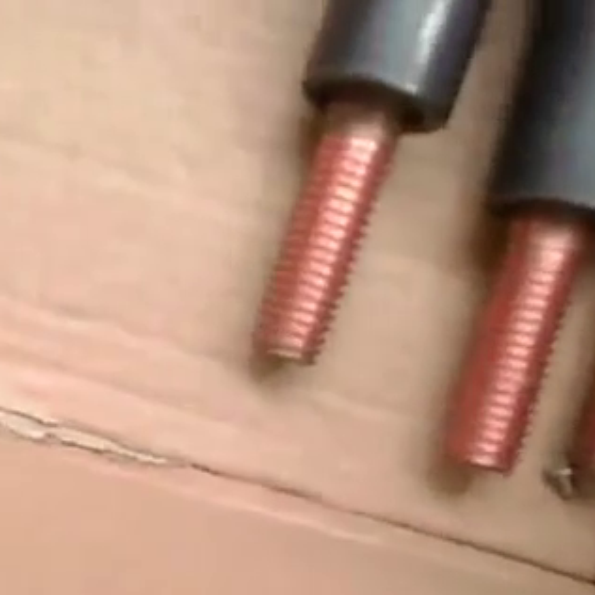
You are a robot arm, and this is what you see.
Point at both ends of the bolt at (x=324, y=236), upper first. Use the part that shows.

(x=373, y=100) and (x=280, y=361)

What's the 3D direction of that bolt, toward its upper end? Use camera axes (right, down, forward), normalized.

(0.32, -0.95, 0.02)

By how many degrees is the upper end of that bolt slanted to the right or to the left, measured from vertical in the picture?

20 deg to the right

